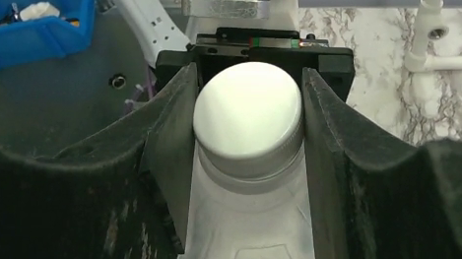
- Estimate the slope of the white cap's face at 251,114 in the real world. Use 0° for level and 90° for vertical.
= 3 degrees
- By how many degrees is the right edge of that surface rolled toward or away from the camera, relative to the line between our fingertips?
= 3 degrees toward
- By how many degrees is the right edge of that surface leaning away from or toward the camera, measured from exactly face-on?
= 7 degrees toward
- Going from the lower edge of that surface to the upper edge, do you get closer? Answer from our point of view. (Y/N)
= N
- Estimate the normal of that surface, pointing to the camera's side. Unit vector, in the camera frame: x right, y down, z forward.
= (-0.15, -0.45, -0.88)
